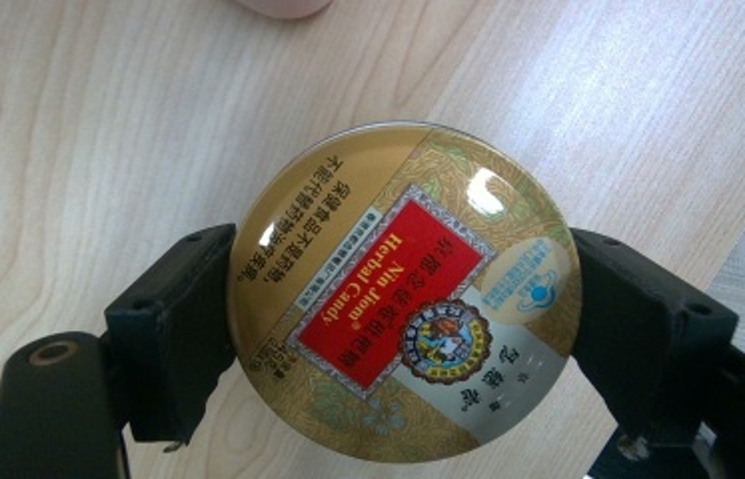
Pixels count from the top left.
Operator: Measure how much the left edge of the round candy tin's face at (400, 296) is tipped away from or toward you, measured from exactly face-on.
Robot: toward by 4°
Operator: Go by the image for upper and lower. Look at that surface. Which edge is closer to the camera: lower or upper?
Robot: upper
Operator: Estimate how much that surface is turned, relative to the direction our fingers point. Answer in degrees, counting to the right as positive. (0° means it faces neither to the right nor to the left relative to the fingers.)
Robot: -2
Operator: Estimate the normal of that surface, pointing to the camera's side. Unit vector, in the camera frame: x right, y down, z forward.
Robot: x=0.00, y=0.18, z=-0.98
